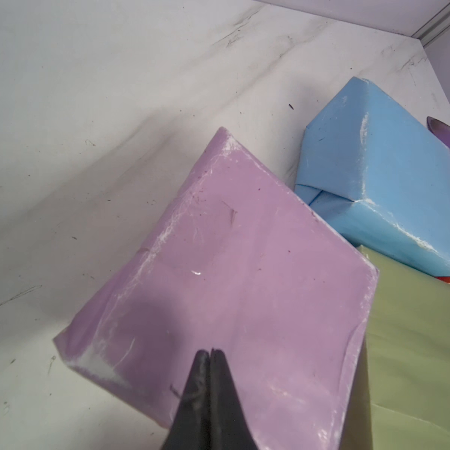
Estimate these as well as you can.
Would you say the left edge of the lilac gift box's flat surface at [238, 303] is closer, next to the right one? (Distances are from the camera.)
Yes
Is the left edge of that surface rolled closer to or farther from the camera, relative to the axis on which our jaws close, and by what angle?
24 deg closer
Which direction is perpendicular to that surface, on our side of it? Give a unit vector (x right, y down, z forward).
[0.44, -0.26, -0.86]
